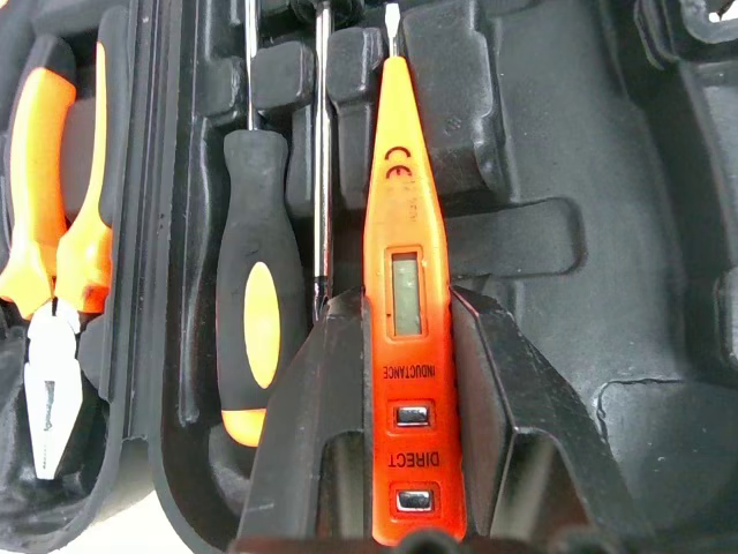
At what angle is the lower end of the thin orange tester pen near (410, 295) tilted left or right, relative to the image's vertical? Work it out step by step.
Ends: lower (424, 545); upper (395, 55)
Result: 3° right.
